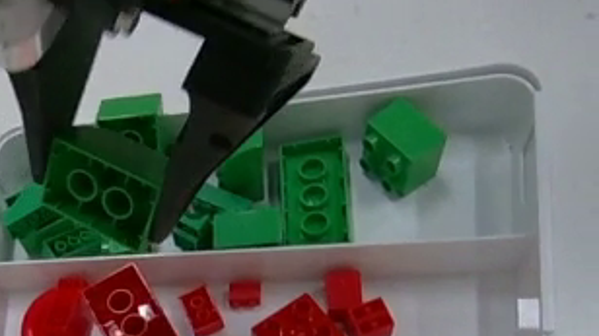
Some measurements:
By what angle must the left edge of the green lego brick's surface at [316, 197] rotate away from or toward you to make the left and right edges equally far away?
turn it 1° away from me
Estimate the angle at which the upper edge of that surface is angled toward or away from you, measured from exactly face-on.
31° away from me
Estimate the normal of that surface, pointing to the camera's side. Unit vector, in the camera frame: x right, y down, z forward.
(0.00, -0.55, -0.84)
